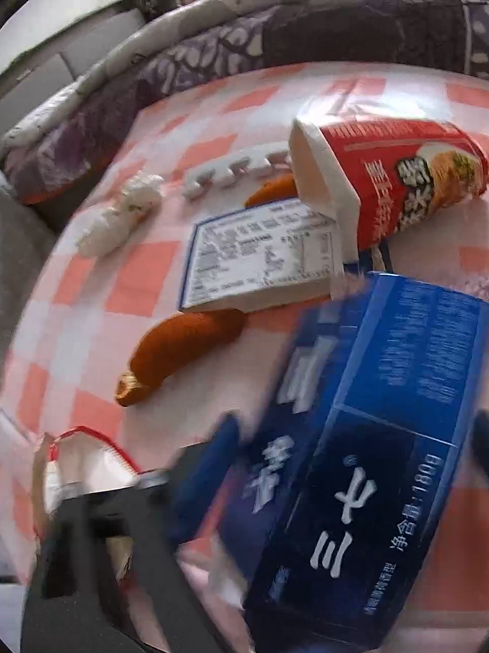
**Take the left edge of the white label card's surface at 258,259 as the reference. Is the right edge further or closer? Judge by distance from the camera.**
Closer

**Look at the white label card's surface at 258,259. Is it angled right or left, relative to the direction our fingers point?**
Left

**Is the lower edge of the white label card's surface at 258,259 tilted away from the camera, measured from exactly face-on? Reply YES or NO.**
NO

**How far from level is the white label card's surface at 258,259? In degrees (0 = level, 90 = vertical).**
1°

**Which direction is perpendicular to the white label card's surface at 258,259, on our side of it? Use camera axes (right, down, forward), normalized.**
(-0.44, -0.39, -0.81)

